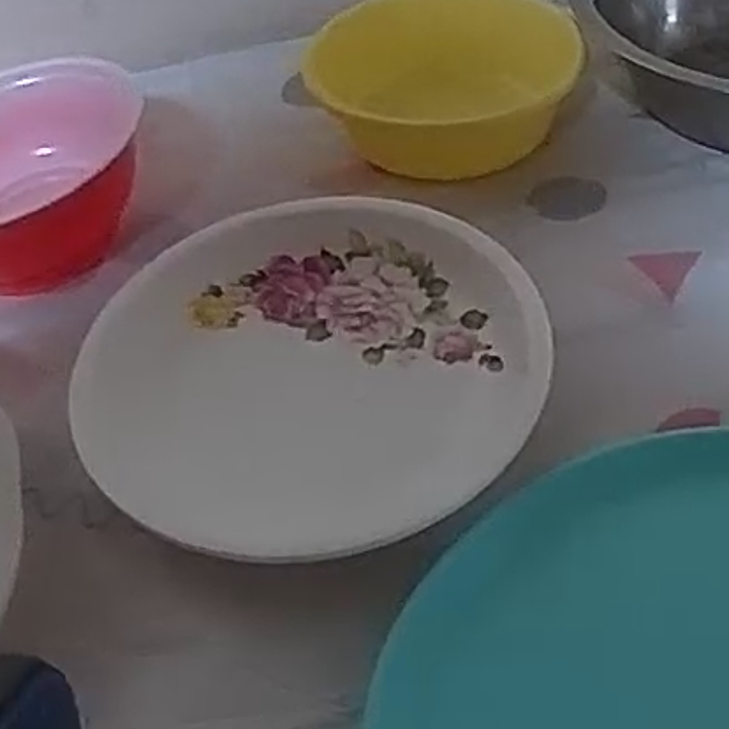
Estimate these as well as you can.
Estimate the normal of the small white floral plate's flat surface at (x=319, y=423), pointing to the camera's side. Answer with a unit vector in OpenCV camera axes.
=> x=-0.15, y=-0.66, z=-0.74
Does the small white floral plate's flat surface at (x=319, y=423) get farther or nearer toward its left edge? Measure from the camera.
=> farther
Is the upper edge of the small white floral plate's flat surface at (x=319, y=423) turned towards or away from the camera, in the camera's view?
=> away
